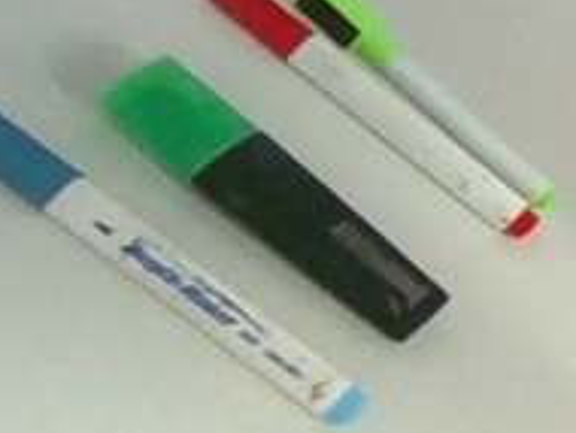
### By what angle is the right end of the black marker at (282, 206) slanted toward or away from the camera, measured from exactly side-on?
8° toward

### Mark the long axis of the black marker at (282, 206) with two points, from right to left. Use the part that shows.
(421, 325) and (128, 74)

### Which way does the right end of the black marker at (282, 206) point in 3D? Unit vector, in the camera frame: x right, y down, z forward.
x=0.69, y=0.71, z=-0.12

